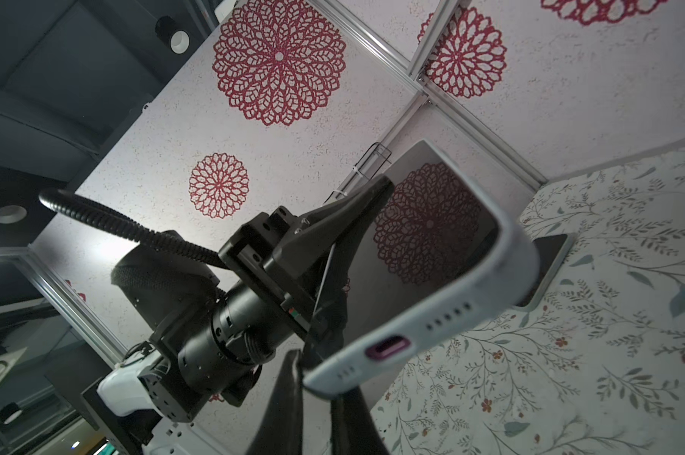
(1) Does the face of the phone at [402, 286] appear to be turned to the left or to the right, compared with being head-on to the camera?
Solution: to the left
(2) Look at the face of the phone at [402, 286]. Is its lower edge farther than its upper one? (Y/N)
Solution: N
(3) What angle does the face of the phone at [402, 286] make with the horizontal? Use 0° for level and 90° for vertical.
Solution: 12°
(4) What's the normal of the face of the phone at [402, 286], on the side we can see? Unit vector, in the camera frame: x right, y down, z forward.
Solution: (-0.68, -0.70, -0.20)
